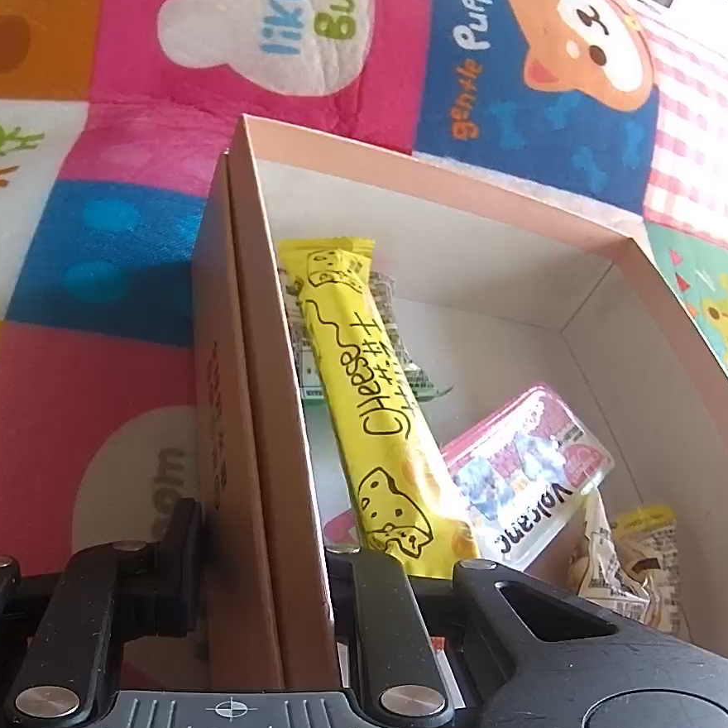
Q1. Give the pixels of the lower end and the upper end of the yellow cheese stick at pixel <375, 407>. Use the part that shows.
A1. <432, 585> and <311, 232>

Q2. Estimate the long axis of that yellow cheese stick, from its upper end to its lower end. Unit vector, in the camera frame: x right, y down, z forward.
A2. [0.26, 0.71, -0.65]

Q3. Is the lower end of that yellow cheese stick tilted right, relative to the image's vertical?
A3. Yes

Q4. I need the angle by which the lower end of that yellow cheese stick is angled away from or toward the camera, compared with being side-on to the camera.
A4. 40 degrees toward the camera

